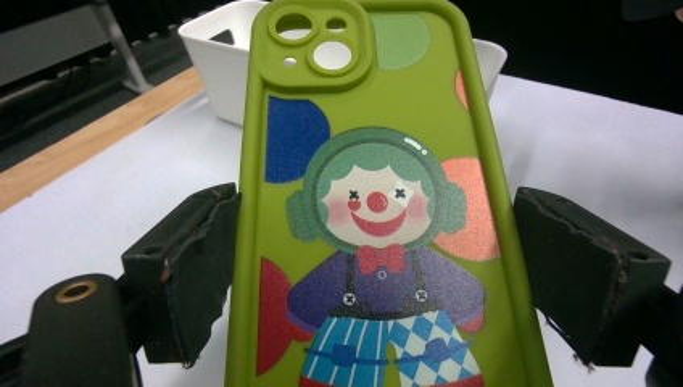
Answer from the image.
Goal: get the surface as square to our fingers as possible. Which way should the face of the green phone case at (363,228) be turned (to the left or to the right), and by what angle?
turn it left by 1 degree
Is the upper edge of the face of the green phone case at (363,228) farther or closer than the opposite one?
farther
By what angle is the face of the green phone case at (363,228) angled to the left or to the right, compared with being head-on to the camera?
right by 4 degrees
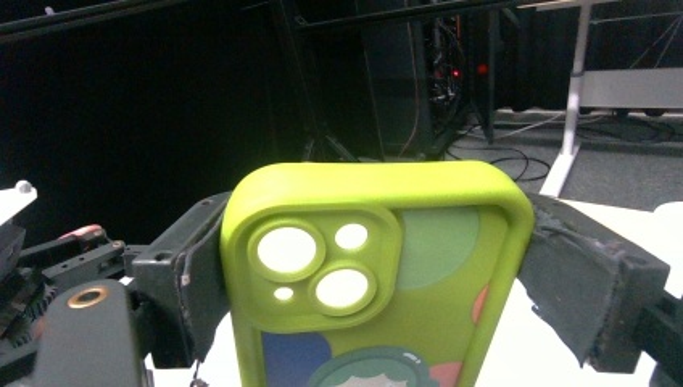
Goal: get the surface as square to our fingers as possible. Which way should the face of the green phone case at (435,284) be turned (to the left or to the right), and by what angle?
turn it left by 7 degrees
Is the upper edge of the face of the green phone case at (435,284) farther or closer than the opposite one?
closer
